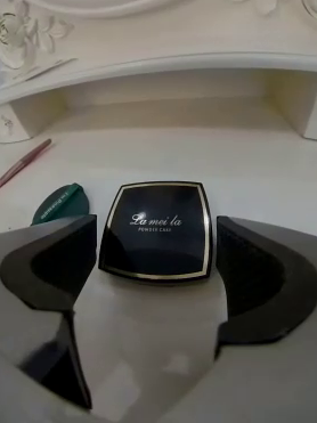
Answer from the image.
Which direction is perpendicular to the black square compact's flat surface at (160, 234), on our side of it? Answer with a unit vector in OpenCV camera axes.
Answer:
(-0.17, -0.46, -0.87)
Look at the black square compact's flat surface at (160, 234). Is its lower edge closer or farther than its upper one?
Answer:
Closer
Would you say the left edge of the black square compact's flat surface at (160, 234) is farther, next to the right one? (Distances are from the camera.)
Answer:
Yes
